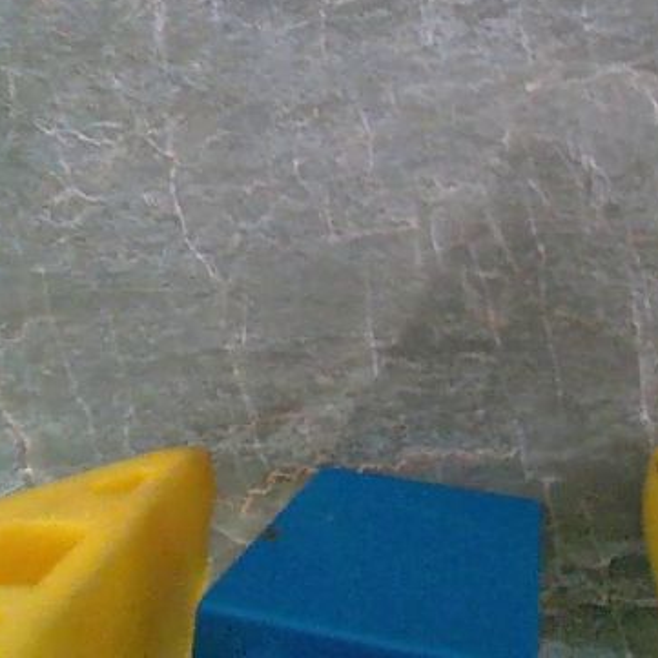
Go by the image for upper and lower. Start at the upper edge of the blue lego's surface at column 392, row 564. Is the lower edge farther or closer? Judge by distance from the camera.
Closer
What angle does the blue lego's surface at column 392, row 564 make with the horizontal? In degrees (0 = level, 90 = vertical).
89°
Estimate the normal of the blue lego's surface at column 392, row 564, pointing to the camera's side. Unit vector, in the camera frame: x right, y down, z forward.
[0.08, -0.98, -0.19]
